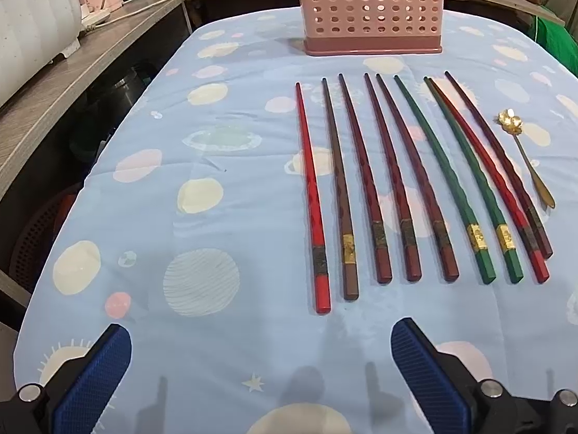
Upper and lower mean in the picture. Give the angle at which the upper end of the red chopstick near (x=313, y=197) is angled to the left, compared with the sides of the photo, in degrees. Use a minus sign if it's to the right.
7
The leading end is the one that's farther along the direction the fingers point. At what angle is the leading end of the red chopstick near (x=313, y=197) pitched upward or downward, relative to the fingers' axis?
38 deg upward.
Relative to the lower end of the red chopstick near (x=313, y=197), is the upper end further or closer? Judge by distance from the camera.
Further.
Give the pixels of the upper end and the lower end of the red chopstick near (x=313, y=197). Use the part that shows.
(x=297, y=83) and (x=323, y=313)
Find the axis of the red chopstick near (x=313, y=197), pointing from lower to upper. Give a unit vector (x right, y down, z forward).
(-0.03, -0.78, 0.63)
